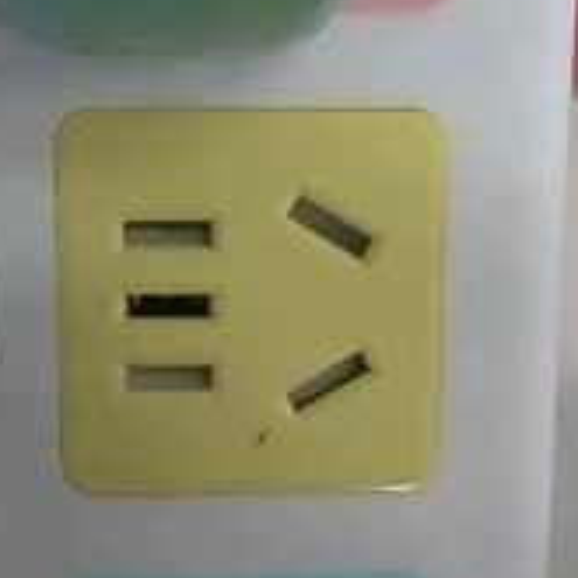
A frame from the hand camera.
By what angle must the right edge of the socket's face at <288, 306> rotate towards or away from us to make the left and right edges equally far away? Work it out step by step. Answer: Normal (right, down, forward): x=0.09, y=0.03, z=-1.00
Result: Turn it 5 degrees towards us.
